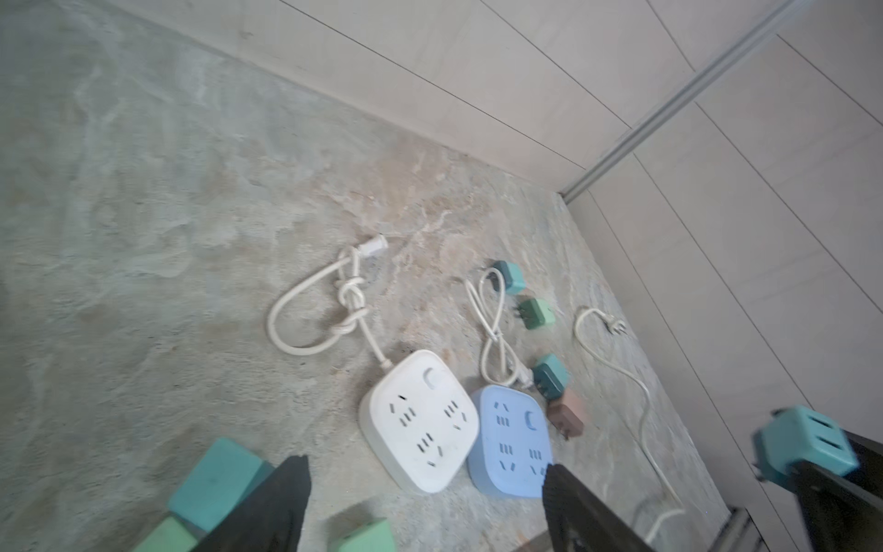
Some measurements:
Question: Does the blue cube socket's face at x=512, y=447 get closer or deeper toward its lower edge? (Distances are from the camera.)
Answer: Closer.

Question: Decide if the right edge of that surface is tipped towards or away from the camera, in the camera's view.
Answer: Away.

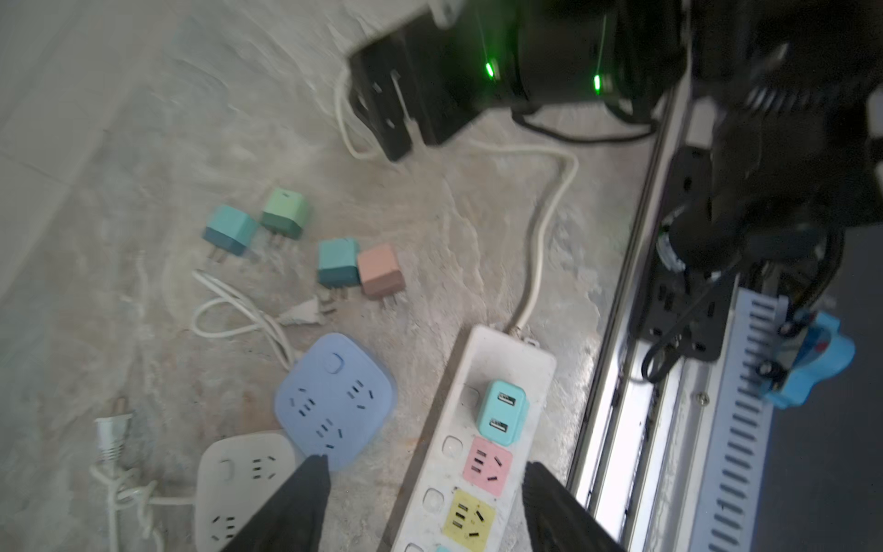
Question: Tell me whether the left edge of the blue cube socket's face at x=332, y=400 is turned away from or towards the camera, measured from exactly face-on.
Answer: Away.

